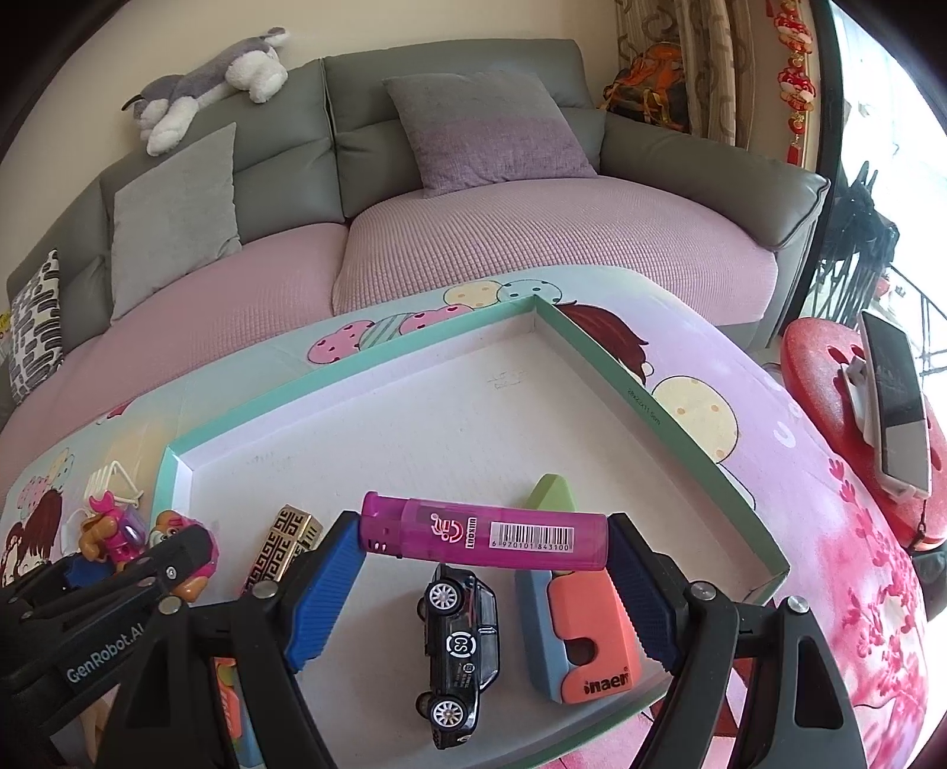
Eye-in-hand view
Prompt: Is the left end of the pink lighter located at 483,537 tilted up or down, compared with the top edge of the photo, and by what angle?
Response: Up by 6 degrees.

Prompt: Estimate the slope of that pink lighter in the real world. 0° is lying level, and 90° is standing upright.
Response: 8 degrees.

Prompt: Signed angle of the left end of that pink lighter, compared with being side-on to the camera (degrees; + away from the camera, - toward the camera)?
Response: 0

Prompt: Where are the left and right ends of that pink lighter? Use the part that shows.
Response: 360,520 and 607,544

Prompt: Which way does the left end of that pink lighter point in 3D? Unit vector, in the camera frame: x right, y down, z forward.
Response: (-0.99, -0.09, 0.07)

